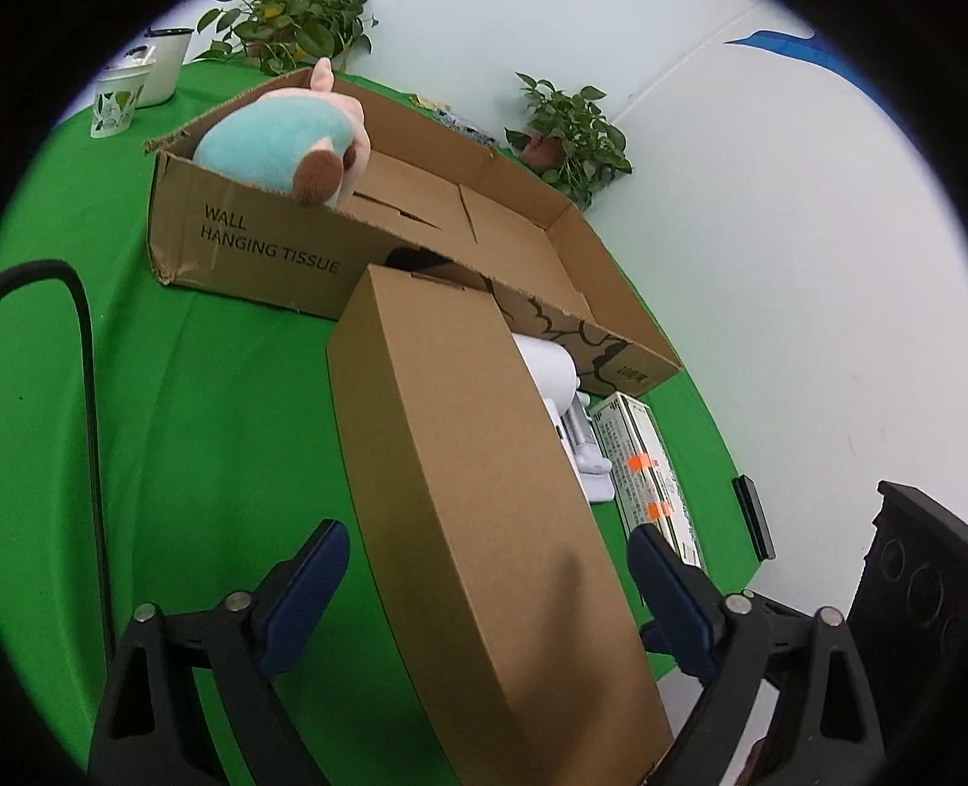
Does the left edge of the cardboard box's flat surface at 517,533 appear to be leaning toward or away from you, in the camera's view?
Toward me.

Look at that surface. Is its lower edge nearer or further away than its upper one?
Nearer.

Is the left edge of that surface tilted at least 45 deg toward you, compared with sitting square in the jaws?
No.

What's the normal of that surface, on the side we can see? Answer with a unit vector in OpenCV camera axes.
[0.56, -0.55, -0.62]

